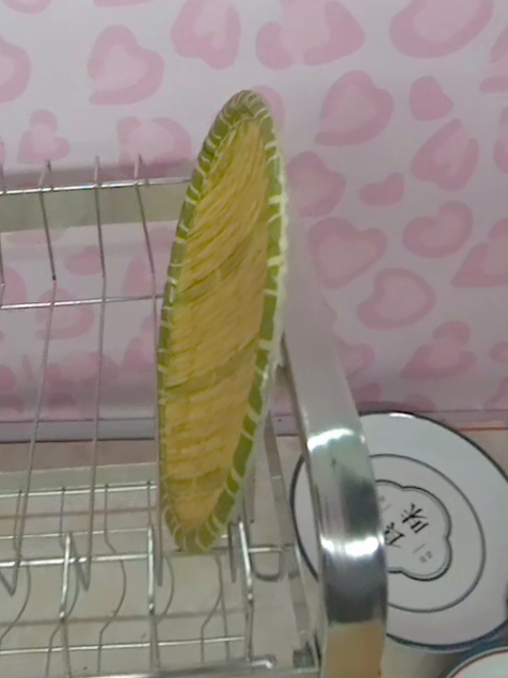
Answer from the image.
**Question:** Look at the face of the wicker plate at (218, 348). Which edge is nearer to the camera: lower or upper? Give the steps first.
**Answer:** Normal (right, down, forward): x=-0.92, y=-0.19, z=-0.35
Result: The lower edge

